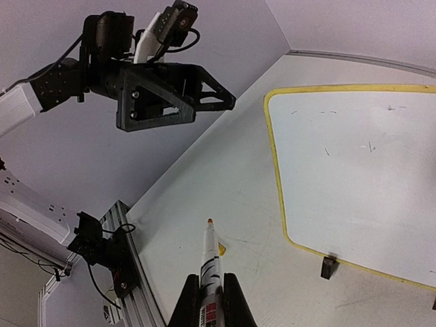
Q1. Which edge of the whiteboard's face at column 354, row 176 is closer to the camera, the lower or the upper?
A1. The upper edge.

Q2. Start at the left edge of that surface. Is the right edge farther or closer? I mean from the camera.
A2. Closer.

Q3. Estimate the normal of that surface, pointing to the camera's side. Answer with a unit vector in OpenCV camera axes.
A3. [-0.70, 0.45, -0.56]

